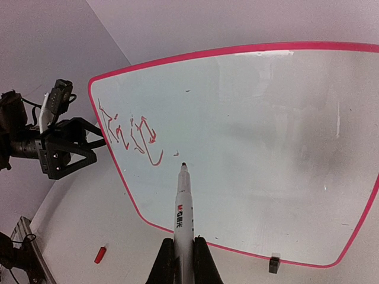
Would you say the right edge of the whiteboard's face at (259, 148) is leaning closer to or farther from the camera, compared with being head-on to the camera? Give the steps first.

Normal (right, down, forward): (-0.43, 0.49, -0.75)
Result: Closer

